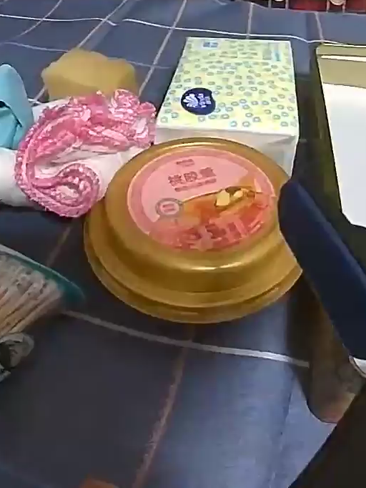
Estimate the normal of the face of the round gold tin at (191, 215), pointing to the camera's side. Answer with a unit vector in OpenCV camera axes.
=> x=0.02, y=-0.63, z=-0.78
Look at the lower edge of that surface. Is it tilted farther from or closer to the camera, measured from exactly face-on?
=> closer to the camera
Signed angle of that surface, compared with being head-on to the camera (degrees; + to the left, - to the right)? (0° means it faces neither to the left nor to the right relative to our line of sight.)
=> -2
